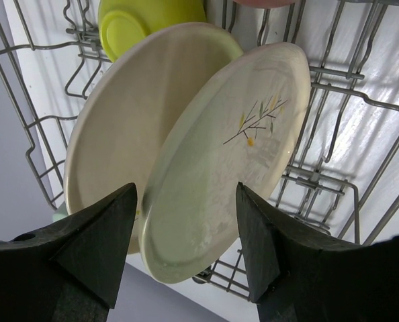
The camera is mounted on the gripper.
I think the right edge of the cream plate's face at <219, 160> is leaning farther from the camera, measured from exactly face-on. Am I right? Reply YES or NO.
YES
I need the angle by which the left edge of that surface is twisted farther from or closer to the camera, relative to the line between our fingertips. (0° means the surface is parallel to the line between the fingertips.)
47° closer to the camera.
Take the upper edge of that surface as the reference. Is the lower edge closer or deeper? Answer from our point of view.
Deeper.
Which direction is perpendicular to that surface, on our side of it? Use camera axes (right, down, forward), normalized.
(0.73, 0.46, -0.50)
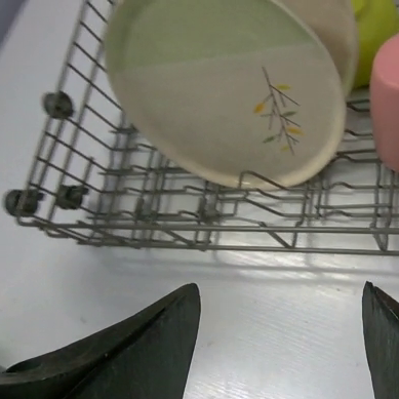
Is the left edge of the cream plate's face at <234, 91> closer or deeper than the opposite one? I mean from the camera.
Deeper.
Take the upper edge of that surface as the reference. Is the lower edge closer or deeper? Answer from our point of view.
Deeper.
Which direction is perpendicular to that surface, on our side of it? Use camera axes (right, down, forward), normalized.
(-0.37, 0.74, -0.55)
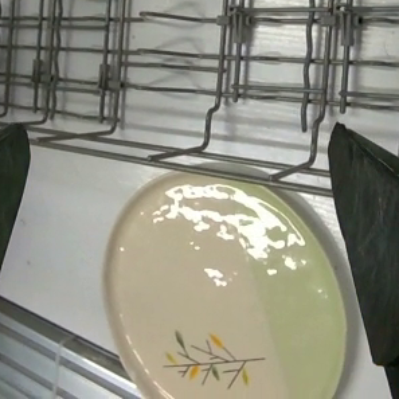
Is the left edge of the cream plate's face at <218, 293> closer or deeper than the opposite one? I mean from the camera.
Deeper.
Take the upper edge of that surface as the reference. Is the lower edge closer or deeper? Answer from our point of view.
Deeper.
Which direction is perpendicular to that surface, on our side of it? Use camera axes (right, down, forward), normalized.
(-0.49, 0.16, -0.86)
